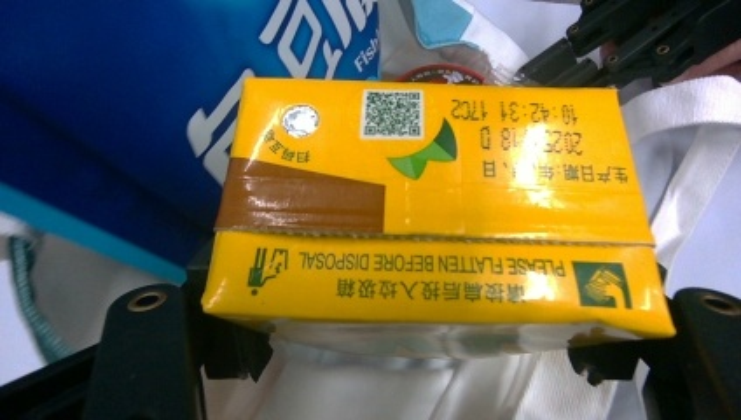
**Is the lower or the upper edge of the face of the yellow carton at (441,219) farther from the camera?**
Upper.

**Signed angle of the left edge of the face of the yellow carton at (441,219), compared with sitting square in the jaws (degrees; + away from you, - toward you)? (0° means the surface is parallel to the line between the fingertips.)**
1

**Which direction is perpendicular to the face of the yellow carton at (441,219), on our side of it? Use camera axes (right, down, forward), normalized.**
(-0.02, -0.33, -0.94)

